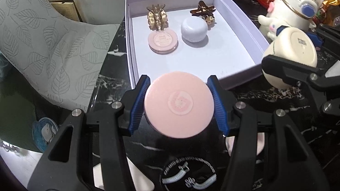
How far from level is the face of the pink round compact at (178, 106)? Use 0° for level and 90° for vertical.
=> 8 deg
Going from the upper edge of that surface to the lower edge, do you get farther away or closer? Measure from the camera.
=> closer
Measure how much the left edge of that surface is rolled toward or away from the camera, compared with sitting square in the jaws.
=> toward the camera by 10 deg
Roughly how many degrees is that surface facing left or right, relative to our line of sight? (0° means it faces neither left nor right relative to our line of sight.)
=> right by 10 deg
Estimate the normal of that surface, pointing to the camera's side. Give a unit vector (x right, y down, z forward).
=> (0.12, -0.24, -0.96)
